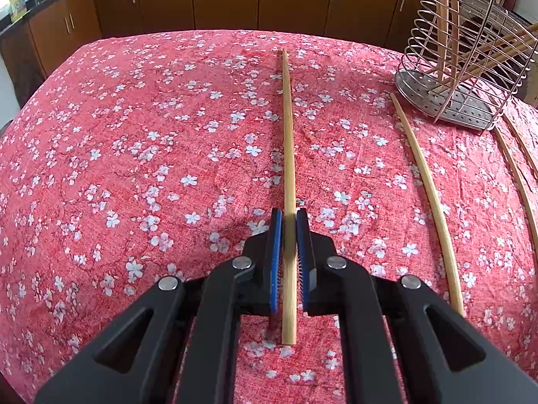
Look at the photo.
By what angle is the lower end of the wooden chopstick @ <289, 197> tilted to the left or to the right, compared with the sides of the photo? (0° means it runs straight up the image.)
1 degree right.
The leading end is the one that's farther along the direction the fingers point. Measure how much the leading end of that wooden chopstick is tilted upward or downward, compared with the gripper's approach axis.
36 degrees up.
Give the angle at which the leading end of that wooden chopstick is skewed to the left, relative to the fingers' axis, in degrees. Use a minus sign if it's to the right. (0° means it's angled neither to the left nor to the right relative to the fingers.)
1
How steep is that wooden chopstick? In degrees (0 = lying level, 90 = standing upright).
0 degrees.
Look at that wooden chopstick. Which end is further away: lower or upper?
Upper.
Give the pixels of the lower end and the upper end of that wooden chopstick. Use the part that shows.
<291, 344> and <287, 48>
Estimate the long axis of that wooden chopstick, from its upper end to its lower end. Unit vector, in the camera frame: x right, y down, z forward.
[-0.03, 0.88, -0.47]
